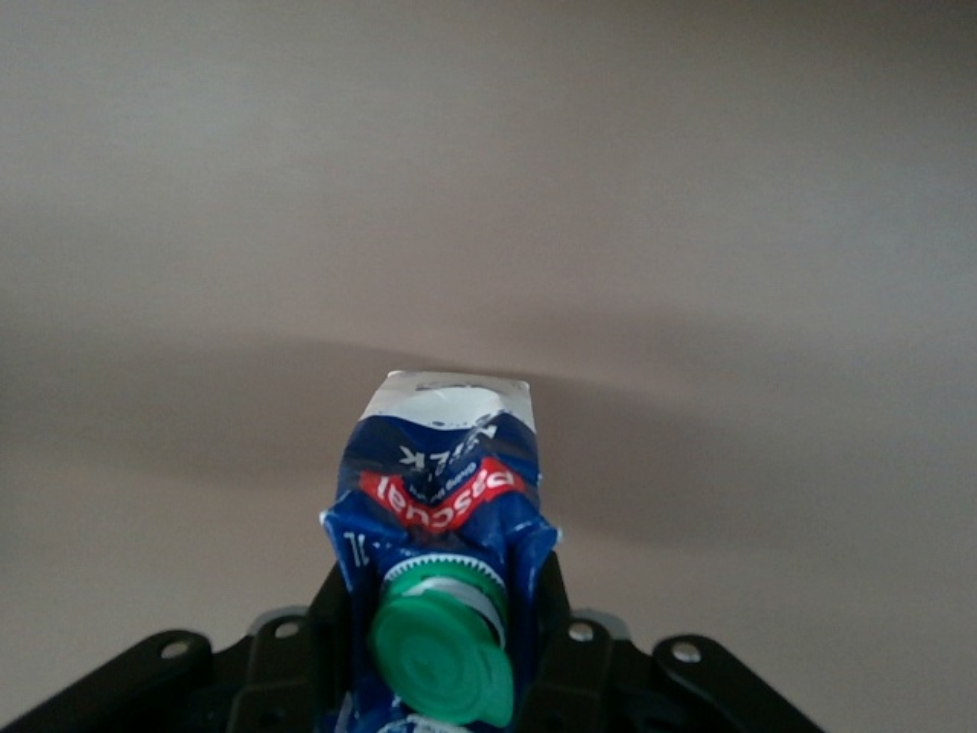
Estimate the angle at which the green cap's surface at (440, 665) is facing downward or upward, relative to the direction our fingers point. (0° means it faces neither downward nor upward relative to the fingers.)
2 degrees down
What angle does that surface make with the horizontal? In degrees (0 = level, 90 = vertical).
14 degrees
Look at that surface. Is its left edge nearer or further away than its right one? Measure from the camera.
further away
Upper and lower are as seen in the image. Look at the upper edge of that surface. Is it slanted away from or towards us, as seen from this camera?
towards
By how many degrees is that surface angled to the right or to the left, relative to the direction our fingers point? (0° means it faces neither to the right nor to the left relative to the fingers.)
13 degrees left
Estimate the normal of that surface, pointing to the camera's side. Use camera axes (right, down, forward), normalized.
[-0.22, 0.15, -0.96]
